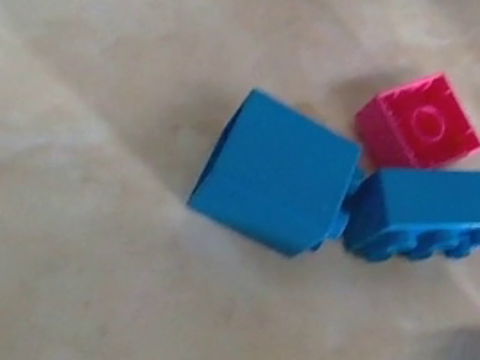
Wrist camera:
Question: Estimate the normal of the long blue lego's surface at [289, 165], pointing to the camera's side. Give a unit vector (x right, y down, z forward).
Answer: (0.27, -0.31, -0.91)

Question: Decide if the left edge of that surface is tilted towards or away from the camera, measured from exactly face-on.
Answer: towards the camera

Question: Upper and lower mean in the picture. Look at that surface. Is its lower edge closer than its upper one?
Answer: yes

